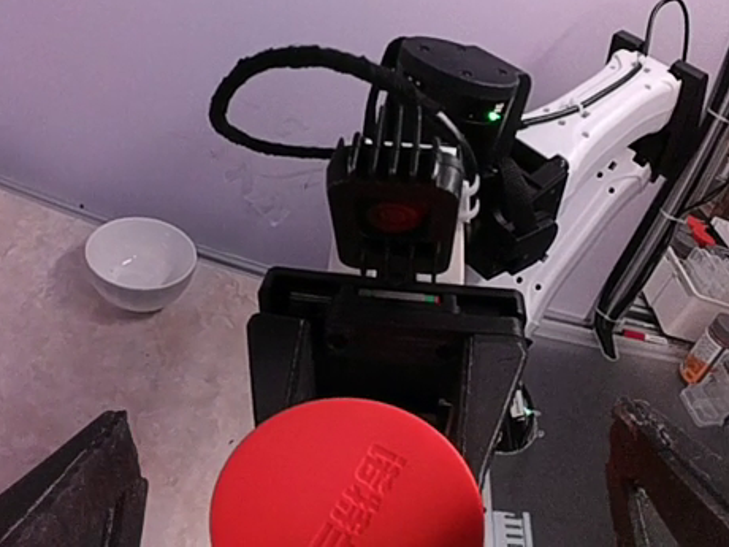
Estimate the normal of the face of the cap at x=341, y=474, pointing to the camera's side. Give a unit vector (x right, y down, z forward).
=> (-0.03, -0.44, -0.90)
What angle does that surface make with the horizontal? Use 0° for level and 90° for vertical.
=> 30°
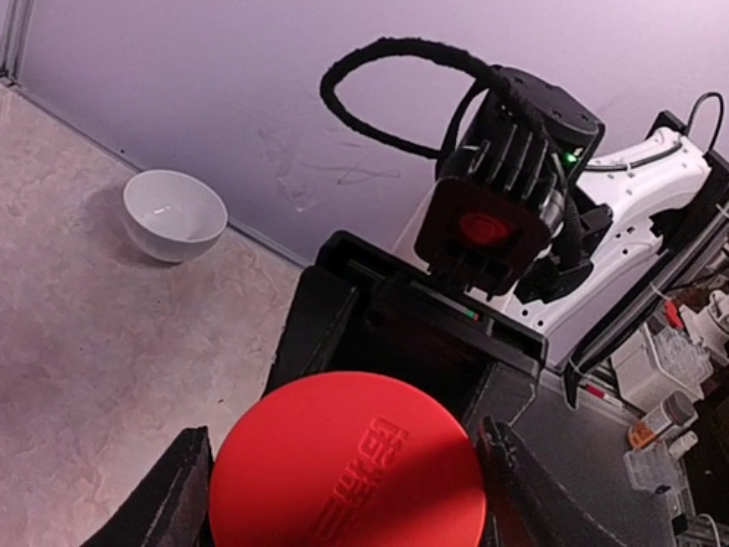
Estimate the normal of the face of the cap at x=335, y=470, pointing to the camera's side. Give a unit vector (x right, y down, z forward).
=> (0.11, -0.39, -0.92)
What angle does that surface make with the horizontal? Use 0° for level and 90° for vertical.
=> 33°
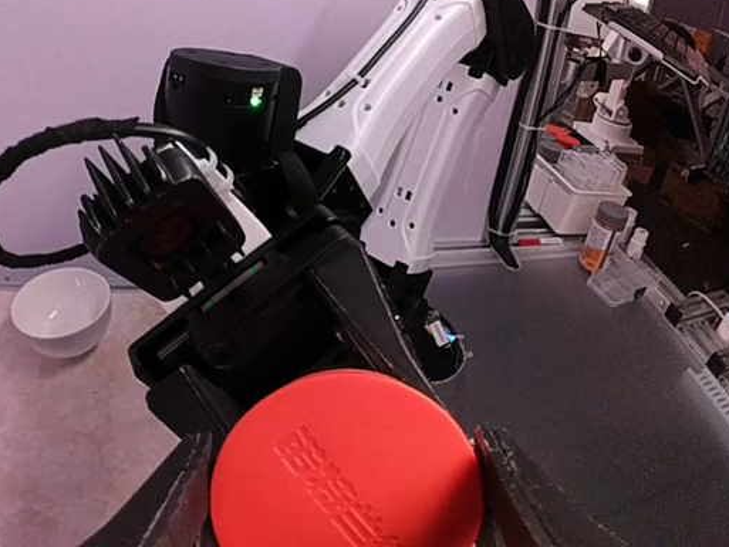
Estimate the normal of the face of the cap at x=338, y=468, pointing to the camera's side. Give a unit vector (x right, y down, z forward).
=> (0.02, -0.25, -0.97)
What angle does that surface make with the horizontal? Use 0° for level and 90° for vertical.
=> 37°
